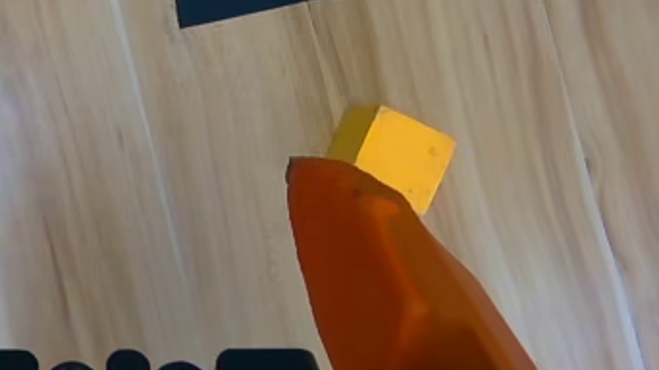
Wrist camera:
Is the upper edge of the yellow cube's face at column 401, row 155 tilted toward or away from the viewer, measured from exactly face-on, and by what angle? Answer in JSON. {"direction": "away", "degrees": 2}
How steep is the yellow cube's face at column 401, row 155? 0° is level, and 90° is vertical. 0 degrees.
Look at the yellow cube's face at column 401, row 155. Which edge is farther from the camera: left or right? Right.
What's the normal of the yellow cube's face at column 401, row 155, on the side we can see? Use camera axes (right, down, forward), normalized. x=0.38, y=0.00, z=-0.92
